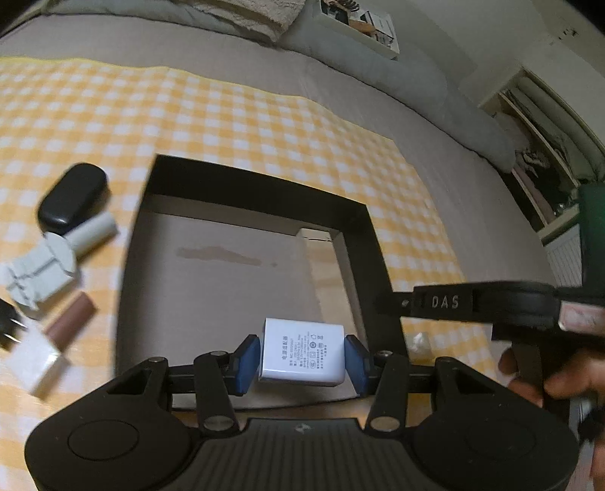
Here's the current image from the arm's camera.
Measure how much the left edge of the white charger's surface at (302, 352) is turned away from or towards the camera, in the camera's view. towards by 8°
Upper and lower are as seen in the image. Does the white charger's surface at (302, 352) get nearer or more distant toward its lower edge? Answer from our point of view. nearer
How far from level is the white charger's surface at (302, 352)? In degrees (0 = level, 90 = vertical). 20°
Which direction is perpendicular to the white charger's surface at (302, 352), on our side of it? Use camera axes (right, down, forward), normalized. x=0.13, y=-0.63, z=-0.76
